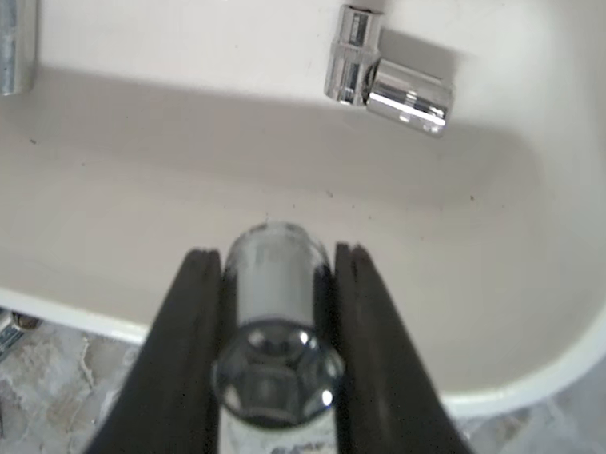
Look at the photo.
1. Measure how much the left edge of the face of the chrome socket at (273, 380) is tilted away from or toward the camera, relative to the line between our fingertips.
1° away
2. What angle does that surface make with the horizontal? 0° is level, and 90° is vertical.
17°
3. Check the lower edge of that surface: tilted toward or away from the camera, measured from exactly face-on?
away
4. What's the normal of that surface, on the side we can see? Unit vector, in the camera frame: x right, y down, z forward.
[0.02, 0.27, -0.96]
